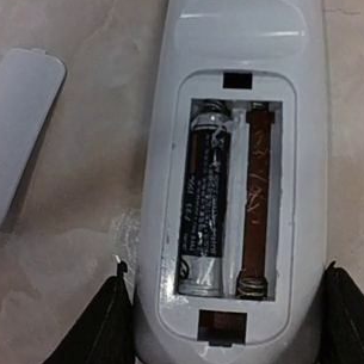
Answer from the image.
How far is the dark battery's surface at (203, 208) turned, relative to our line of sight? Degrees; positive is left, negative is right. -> 5
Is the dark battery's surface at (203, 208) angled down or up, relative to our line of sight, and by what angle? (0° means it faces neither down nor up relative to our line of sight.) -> 7° up
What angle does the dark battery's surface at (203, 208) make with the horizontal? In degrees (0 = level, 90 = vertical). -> 5°
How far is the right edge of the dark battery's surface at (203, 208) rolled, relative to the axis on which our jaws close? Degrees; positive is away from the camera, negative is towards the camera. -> -2
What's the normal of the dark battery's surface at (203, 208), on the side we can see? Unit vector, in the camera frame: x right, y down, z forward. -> (-0.14, -0.18, -0.97)
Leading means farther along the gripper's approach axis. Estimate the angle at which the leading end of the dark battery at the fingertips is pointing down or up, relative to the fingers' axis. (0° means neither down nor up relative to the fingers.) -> 41° up
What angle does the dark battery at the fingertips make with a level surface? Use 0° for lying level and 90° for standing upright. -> 4°
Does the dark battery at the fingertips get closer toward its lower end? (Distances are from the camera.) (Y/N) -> Y
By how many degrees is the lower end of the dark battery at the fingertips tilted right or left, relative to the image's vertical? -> 4° left
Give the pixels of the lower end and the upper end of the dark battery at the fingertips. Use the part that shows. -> (197, 295) and (210, 101)
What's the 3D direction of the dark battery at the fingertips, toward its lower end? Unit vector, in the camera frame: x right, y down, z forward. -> (-0.08, 0.98, -0.17)
